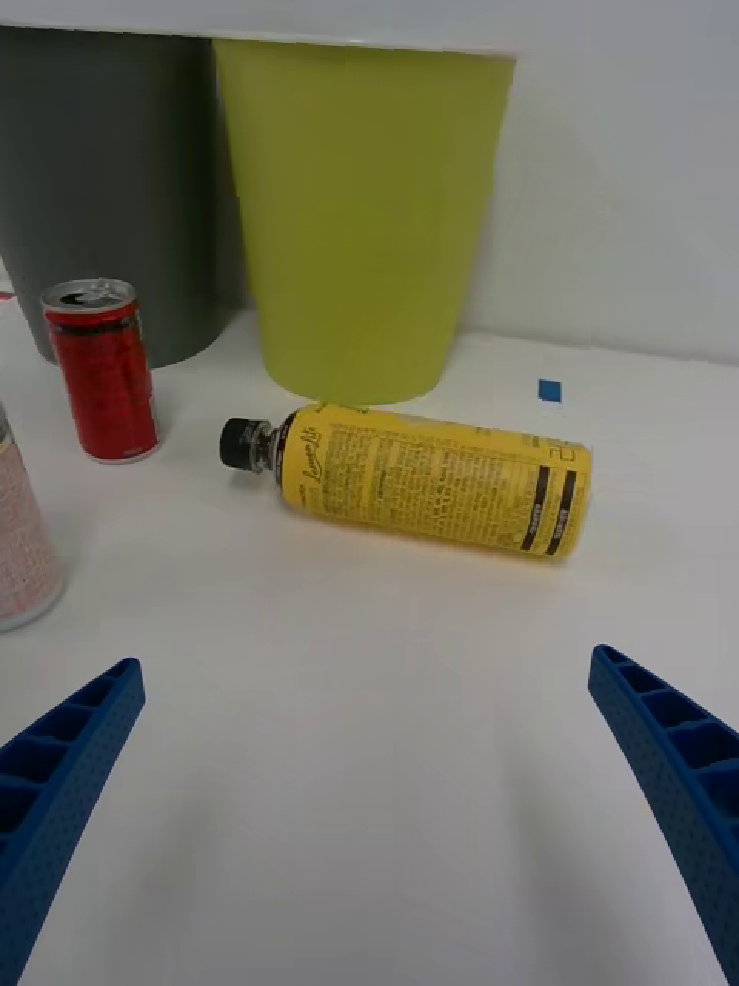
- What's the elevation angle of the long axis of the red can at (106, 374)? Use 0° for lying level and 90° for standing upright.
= 87°
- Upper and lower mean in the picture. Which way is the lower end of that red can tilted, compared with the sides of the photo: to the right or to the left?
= right
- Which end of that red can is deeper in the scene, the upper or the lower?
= lower
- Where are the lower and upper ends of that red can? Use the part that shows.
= (123, 462) and (88, 280)
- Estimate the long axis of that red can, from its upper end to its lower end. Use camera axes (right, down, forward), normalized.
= [-0.06, 0.82, 0.57]
